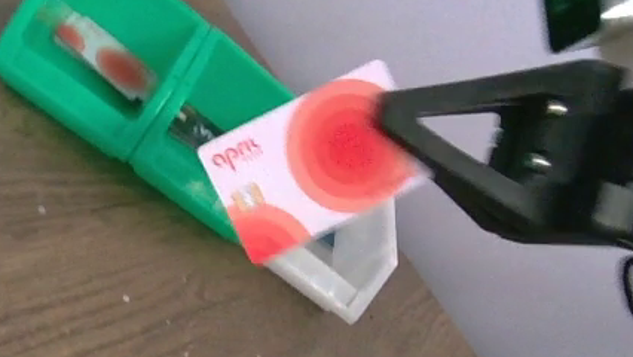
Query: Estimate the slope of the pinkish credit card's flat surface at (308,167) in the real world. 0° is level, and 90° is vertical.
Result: 54°
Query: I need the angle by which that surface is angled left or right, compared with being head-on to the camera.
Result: right by 10°
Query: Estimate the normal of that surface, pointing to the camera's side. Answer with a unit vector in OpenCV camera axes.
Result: x=0.18, y=-0.11, z=-0.98
